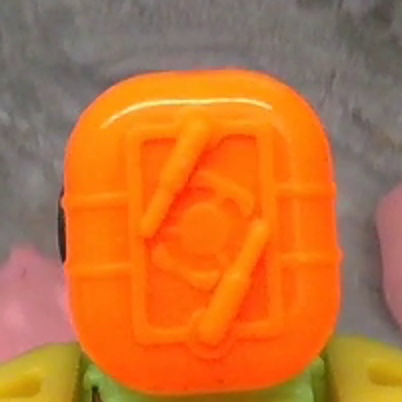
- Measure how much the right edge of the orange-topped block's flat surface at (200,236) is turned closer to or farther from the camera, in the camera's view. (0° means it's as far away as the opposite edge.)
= 2° farther from the camera
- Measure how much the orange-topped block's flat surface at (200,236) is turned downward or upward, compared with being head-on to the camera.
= 4° downward
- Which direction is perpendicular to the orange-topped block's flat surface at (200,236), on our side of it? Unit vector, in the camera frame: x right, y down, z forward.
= [0.04, 0.02, -1.00]
